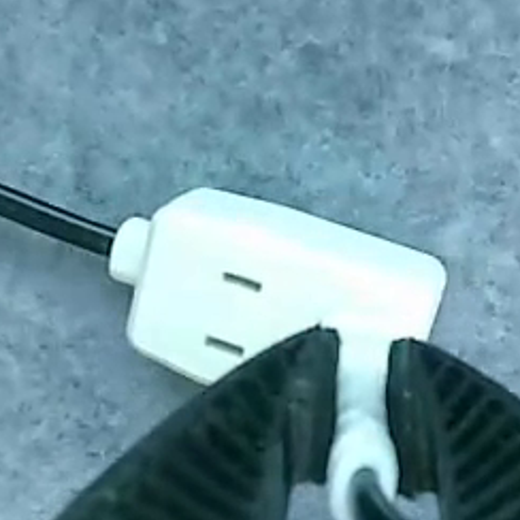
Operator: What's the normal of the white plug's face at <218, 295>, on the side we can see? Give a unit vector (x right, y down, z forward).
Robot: x=-0.40, y=0.18, z=-0.90
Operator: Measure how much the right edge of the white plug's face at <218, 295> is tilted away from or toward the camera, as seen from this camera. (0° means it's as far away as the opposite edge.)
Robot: 27° toward.
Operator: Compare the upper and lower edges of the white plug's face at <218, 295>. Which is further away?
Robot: Lower.
